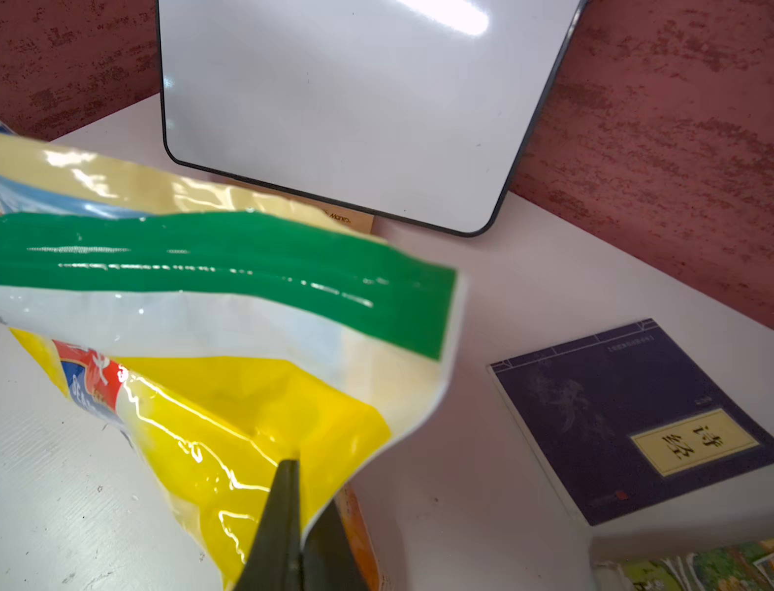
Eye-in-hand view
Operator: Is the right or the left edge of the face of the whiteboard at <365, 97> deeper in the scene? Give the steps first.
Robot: Normal (right, down, forward): (-0.12, 0.45, -0.88)
Result: The left edge
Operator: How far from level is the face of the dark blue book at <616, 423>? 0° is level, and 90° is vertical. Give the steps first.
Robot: Normal (right, down, forward): (0.15, -0.60, -0.79)
Up: (0.17, -0.56, -0.81)
Result: 3 degrees
